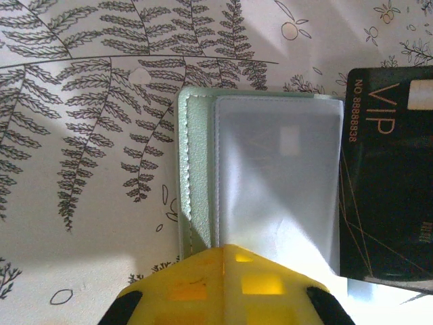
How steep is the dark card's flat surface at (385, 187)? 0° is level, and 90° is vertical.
56 deg

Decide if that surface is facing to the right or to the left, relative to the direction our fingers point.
to the left

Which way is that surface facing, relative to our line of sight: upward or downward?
downward

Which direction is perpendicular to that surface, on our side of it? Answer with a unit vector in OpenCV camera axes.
[-0.57, 0.09, -0.82]

